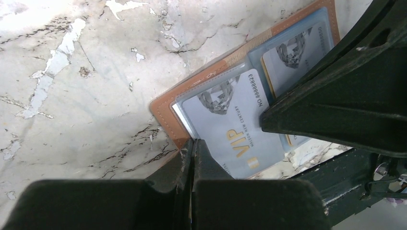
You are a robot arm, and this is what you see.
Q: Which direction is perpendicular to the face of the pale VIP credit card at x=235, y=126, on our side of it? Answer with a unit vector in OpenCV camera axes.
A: (0.27, 0.37, -0.89)
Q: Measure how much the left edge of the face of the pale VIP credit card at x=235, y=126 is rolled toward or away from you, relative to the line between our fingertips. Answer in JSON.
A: {"direction": "toward", "degrees": 16}
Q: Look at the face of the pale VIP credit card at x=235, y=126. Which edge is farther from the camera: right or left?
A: Right.
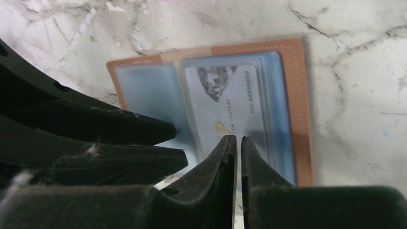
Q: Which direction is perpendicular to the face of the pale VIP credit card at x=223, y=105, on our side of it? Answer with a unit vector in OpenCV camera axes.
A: (-0.59, 0.32, -0.74)
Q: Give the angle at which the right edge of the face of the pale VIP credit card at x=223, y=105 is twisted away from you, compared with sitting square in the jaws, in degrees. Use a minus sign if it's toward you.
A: -27
